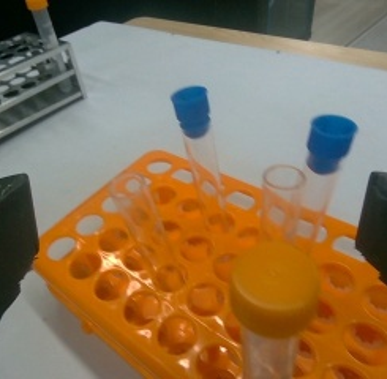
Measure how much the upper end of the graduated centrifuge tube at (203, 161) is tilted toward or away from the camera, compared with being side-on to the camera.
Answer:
40° toward
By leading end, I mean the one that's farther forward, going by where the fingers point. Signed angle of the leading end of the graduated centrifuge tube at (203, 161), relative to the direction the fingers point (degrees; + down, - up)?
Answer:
65
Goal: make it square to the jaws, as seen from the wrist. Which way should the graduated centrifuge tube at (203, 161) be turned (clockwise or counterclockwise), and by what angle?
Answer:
turn it 15° clockwise
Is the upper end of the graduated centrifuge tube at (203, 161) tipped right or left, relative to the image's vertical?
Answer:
left
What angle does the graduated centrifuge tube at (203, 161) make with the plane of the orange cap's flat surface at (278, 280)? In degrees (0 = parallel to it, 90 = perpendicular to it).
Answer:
84°
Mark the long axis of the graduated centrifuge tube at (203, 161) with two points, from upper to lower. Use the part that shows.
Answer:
(187, 87) and (219, 232)
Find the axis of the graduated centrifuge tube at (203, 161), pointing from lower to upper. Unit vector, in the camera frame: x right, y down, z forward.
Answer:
[-0.19, -0.72, -0.67]
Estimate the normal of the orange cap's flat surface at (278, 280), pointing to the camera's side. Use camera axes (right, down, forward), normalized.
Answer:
[-0.09, -0.76, -0.65]
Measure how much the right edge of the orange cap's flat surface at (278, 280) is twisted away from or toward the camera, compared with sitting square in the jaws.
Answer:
8° toward
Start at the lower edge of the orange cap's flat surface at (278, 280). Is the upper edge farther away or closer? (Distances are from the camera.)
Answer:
farther away
